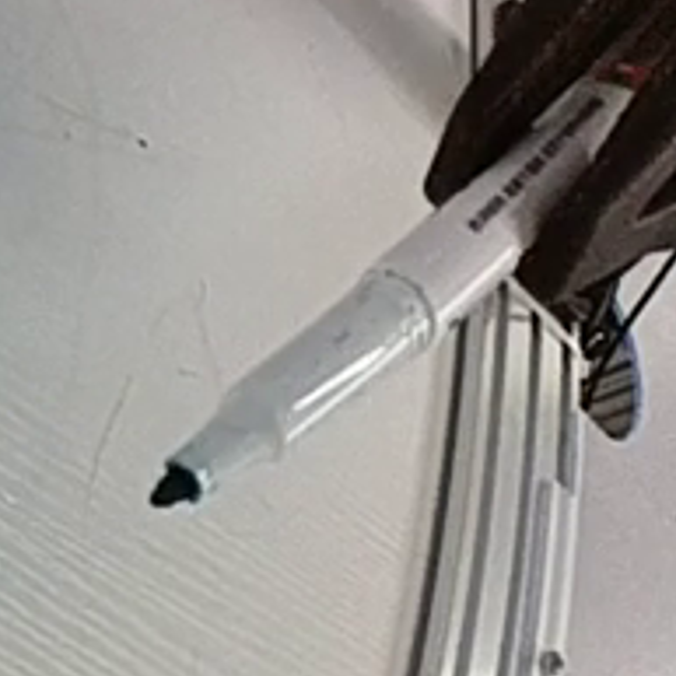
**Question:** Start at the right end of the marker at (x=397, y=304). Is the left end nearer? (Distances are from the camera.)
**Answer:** yep

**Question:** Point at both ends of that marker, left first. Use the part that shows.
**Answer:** (x=152, y=502) and (x=627, y=88)

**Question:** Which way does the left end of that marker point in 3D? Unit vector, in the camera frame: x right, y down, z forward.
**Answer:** [-0.67, 0.53, -0.52]

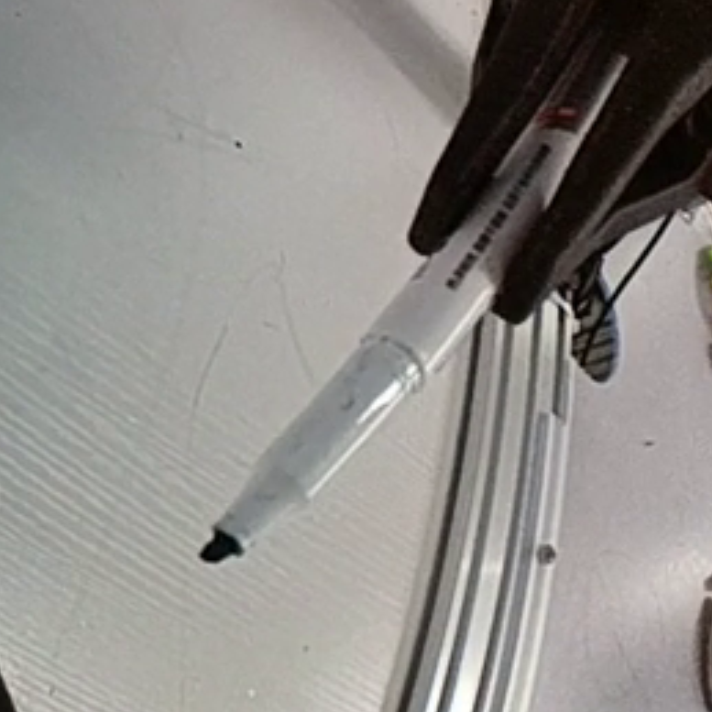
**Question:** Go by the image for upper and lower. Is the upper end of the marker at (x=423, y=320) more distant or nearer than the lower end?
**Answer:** more distant

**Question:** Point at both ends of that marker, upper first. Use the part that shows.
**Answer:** (x=609, y=51) and (x=209, y=566)

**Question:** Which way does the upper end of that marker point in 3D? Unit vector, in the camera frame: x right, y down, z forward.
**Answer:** [0.60, -0.70, 0.39]

